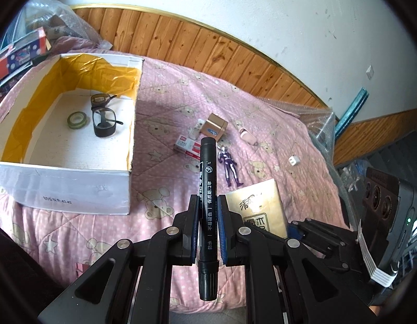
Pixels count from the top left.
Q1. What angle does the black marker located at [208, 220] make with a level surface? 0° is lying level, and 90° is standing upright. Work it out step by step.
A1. Ends: lower [208, 301]; upper [208, 136]
Axis, upper to lower (right, down, forward): [0.01, 0.91, -0.41]
Up: [0.42, -0.57, -0.70]
Result: 14°

